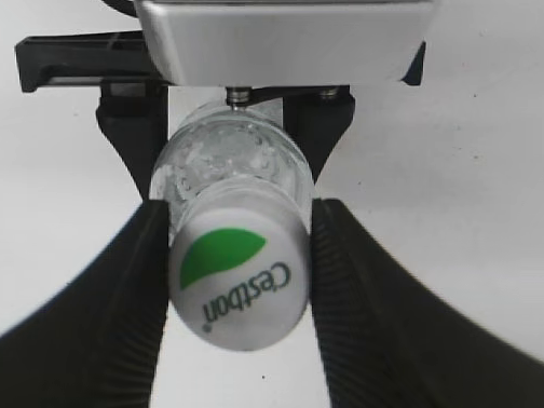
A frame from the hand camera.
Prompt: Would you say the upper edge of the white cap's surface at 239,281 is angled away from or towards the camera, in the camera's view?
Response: towards

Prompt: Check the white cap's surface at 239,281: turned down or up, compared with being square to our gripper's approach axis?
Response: up

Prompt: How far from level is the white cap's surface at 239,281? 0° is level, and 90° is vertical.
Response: 4°

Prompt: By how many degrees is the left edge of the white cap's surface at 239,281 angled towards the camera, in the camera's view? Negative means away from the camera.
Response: -6

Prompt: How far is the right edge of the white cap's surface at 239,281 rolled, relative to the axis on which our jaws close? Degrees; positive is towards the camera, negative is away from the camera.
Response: 6

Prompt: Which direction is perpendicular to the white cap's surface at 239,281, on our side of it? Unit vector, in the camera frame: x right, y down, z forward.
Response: x=-0.03, y=0.23, z=-0.97

